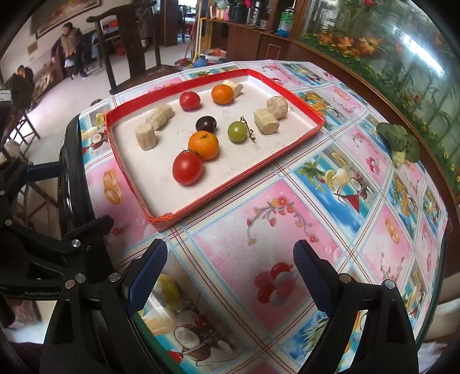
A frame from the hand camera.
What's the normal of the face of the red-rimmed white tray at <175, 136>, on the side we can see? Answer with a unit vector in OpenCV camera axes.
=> x=0.13, y=-0.50, z=-0.86
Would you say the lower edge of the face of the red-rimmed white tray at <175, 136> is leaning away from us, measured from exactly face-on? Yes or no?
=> no
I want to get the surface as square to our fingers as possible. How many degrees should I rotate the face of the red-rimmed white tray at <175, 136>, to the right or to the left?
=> turn it 9 degrees to the left
